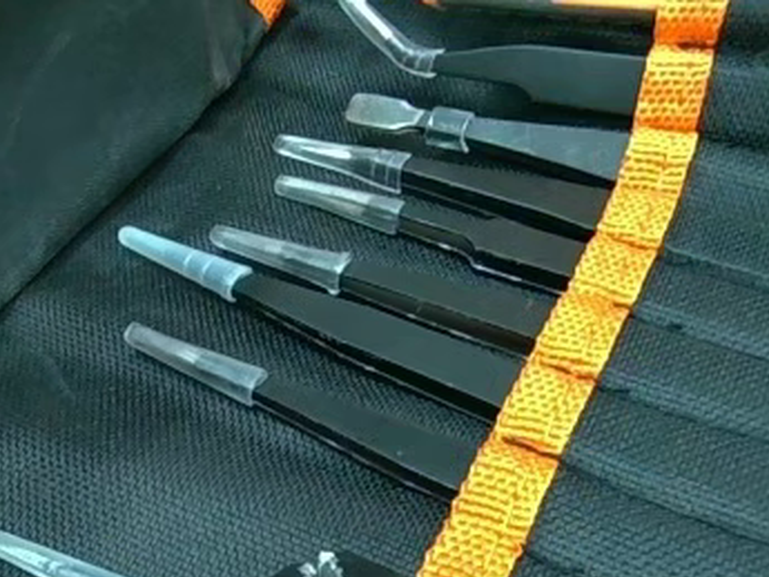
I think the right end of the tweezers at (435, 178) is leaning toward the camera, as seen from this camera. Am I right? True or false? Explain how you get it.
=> Ends: right (603, 213); left (274, 146)
Axis, left to right (right, down, forward): (0.92, 0.25, -0.30)
Result: true
